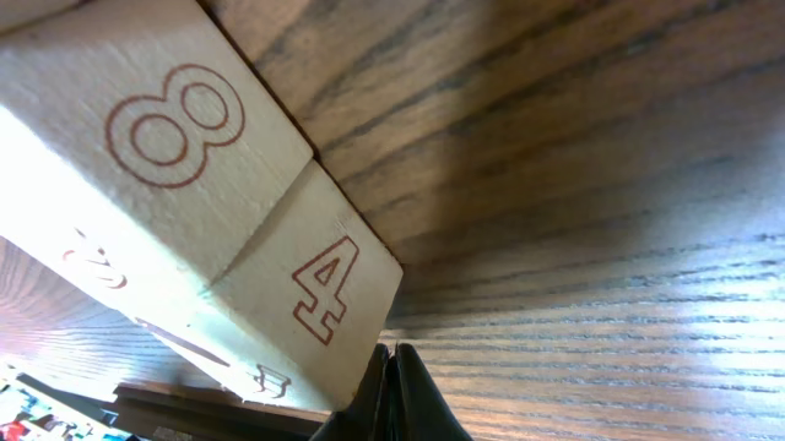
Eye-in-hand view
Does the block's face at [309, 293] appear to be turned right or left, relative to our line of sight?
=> right
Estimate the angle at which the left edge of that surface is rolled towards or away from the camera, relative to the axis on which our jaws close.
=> 49° towards
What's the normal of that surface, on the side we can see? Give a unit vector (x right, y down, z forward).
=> (0.76, -0.18, -0.62)
